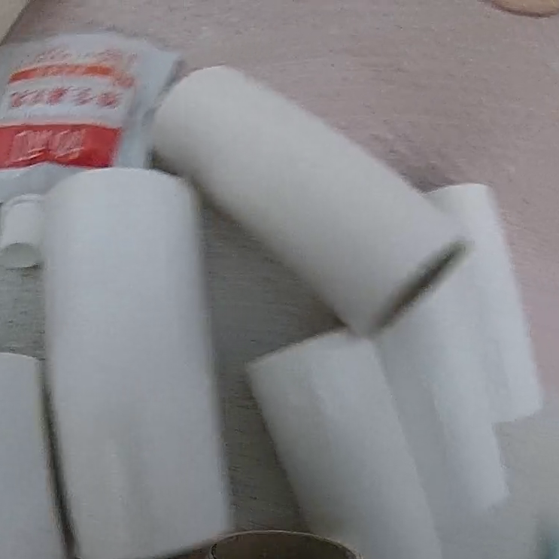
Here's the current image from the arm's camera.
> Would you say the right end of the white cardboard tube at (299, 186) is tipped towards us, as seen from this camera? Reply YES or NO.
YES
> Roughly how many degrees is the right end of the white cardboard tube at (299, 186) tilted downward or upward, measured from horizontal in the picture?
down by 37 degrees
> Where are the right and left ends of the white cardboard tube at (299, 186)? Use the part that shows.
(422, 292) and (164, 97)
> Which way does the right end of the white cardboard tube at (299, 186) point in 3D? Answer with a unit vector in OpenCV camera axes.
[0.67, 0.65, -0.37]
